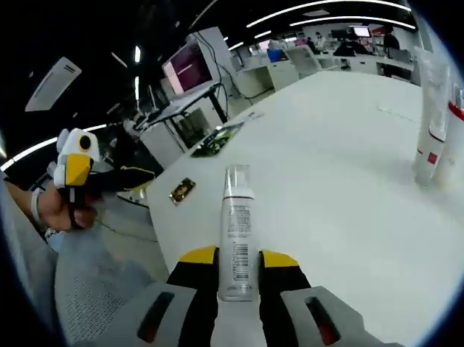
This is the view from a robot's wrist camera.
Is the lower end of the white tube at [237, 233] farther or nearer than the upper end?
Nearer.
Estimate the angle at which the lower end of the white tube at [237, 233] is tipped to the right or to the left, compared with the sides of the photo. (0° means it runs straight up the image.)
Right by 2 degrees.
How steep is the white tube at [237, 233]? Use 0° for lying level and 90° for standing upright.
9 degrees.
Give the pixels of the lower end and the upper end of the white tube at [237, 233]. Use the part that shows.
[240, 300] and [235, 165]
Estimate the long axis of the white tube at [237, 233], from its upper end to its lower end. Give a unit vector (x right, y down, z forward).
x=0.00, y=0.75, z=-0.66
